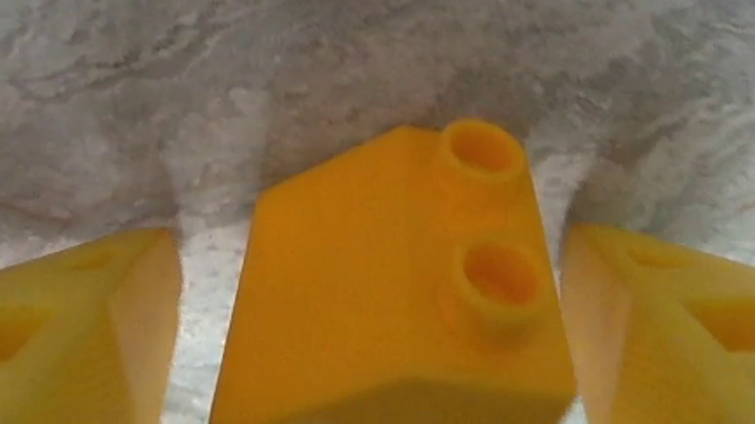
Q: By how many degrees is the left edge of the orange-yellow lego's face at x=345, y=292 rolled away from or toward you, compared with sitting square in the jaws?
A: 34 degrees away from me
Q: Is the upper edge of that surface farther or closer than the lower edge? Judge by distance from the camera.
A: farther
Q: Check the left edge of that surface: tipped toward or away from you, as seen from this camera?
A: away from me
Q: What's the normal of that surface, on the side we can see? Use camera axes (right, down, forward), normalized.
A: [-0.55, -0.56, -0.62]
